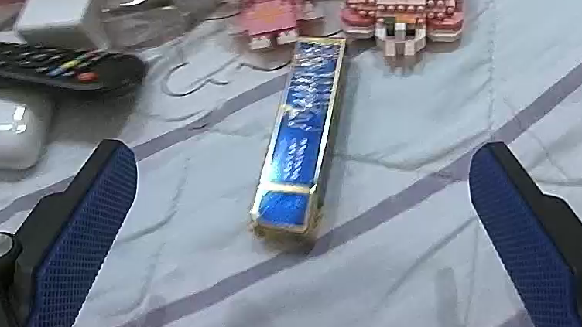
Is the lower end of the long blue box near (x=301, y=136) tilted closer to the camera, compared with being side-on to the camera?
yes

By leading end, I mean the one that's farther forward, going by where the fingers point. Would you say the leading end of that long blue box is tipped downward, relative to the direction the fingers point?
no

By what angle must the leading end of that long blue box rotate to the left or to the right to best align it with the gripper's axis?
turn it 12° to the left

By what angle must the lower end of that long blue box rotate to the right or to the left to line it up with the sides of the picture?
turn it 11° to the right

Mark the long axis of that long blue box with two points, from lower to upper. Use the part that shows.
(x=280, y=240) and (x=321, y=33)

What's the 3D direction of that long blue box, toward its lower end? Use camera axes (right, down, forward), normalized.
x=-0.18, y=0.91, z=-0.38

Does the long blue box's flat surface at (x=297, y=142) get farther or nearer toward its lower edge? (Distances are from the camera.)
nearer

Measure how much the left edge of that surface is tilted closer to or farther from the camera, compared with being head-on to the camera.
10° farther from the camera

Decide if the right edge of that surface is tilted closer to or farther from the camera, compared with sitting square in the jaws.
closer to the camera

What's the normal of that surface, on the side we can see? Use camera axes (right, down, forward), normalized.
x=-0.17, y=-0.41, z=-0.90

